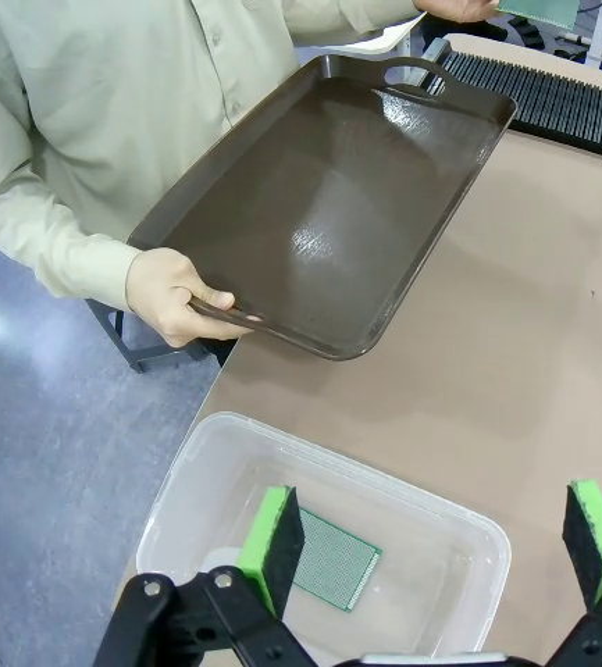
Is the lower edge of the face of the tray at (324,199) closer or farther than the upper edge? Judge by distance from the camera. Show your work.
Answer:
Normal (right, down, forward): x=-0.23, y=-0.46, z=-0.86
Result: Closer.
